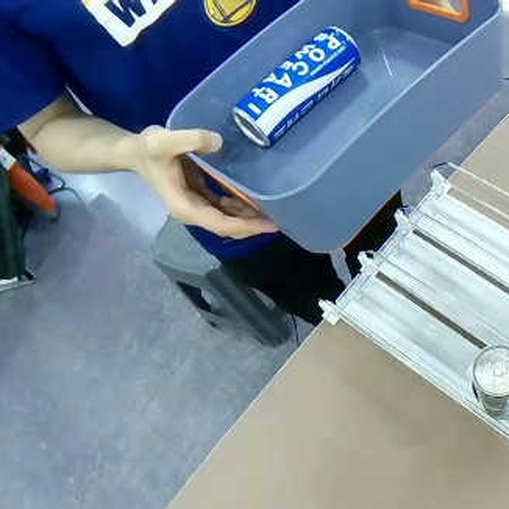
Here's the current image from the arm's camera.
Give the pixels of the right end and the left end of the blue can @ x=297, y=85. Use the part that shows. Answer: x=354, y=40 and x=243, y=132
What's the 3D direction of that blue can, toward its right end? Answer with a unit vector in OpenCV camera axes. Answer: (0.70, -0.71, 0.10)
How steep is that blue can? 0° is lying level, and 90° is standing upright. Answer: 3 degrees.
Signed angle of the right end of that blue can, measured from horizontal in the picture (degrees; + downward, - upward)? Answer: -39
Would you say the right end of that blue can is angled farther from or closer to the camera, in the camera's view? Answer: Farther from the camera.
